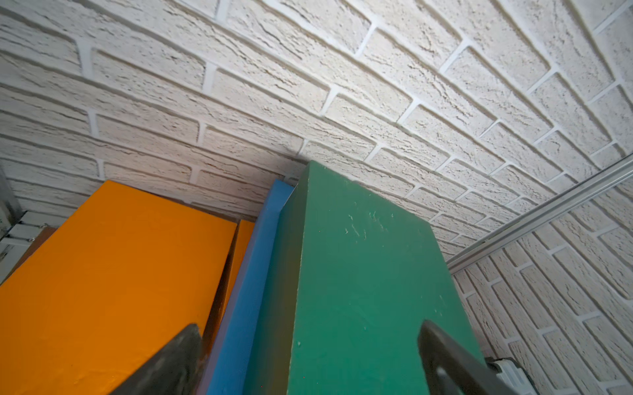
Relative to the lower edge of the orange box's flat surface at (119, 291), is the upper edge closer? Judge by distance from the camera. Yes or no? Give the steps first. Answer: Normal (right, down, forward): (0.48, -0.64, -0.60)
Result: no
